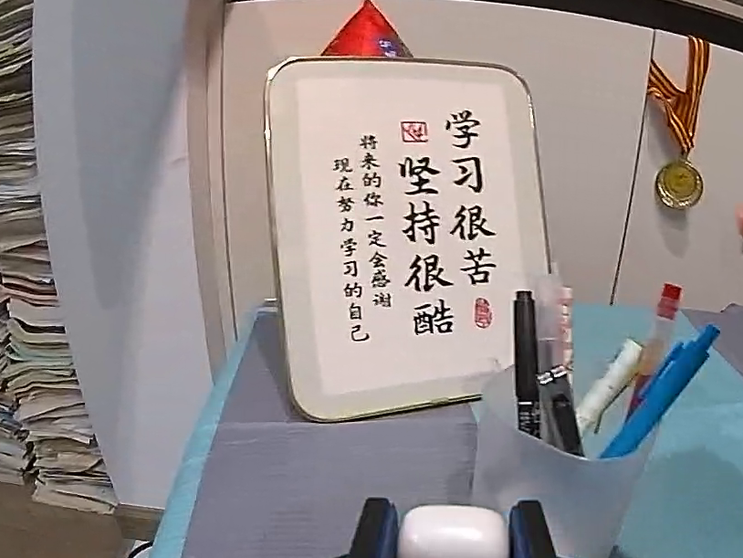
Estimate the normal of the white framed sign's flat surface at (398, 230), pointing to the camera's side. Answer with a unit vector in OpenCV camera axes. [0.23, -0.08, -0.97]
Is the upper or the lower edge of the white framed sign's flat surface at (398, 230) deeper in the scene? Upper
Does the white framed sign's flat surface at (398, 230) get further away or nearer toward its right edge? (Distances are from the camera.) Further away
